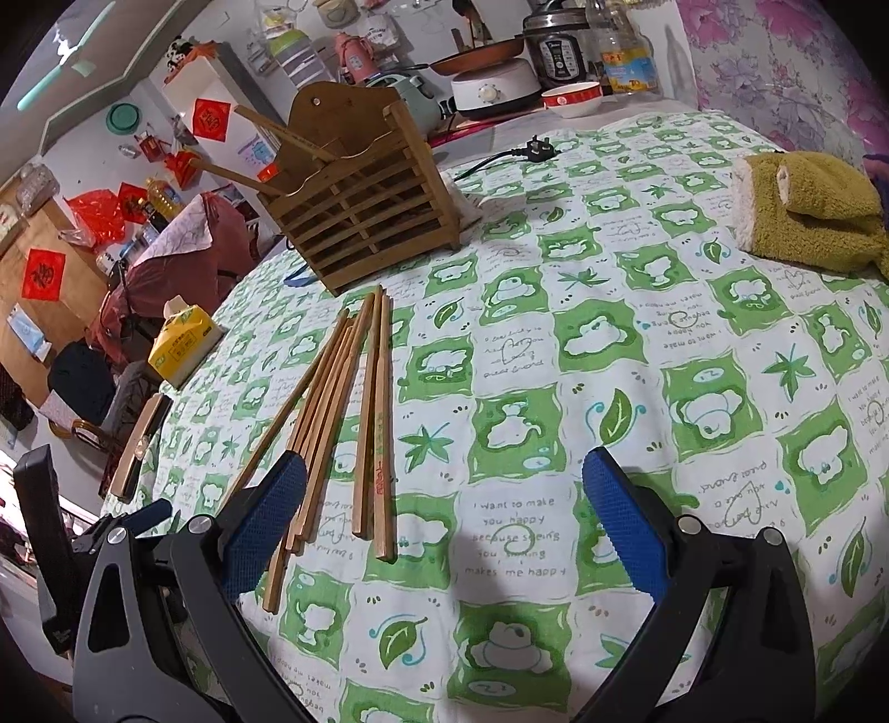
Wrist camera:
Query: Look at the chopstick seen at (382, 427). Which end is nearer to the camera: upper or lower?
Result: Lower
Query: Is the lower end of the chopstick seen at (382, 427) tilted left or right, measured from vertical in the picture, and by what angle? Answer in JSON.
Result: {"direction": "left", "degrees": 1}
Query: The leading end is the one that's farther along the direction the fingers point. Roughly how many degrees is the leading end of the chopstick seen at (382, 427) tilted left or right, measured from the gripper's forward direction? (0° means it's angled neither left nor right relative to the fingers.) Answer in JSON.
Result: {"direction": "left", "degrees": 7}
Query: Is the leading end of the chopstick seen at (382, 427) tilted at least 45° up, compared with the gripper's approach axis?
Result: No
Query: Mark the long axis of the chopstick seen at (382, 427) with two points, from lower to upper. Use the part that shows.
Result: (384, 559) and (387, 294)
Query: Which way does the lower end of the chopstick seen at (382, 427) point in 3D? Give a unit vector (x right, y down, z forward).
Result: (0.11, 0.68, -0.73)
